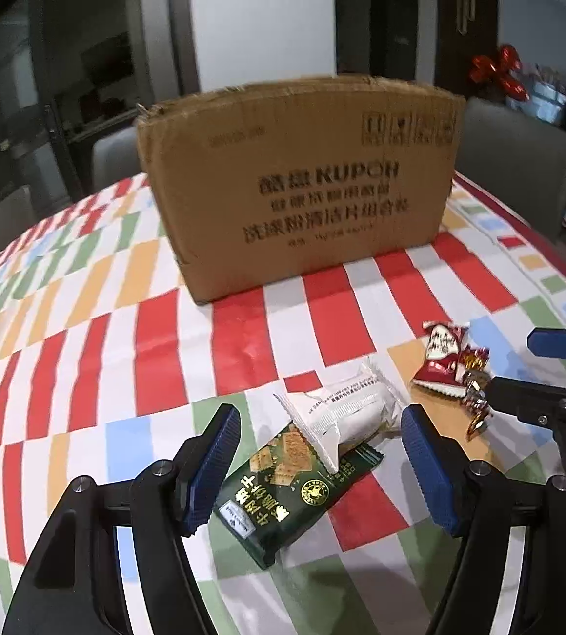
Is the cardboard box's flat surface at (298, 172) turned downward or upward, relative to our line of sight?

down

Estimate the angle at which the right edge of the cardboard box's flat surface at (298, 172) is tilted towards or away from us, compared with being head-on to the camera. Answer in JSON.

{"direction": "away", "degrees": 18}

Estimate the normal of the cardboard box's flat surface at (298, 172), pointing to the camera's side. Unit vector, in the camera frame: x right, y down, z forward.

(0.27, 0.72, -0.64)

